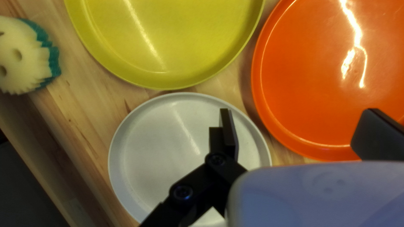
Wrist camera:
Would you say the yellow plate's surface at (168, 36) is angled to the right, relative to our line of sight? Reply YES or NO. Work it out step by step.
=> Normal (right, down, forward): [-0.10, 0.27, -0.96]
Result: NO
